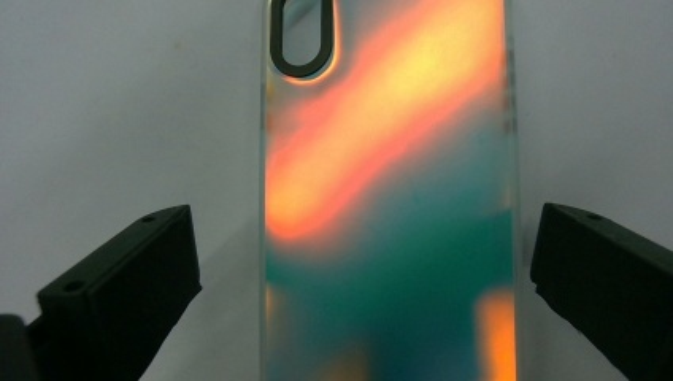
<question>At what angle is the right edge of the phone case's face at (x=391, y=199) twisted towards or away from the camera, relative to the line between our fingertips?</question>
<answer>8 degrees towards.</answer>
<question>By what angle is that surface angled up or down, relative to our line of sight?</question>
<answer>3 degrees up.</answer>
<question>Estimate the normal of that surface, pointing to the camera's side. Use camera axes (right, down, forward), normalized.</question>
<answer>x=-0.14, y=-0.08, z=-0.99</answer>
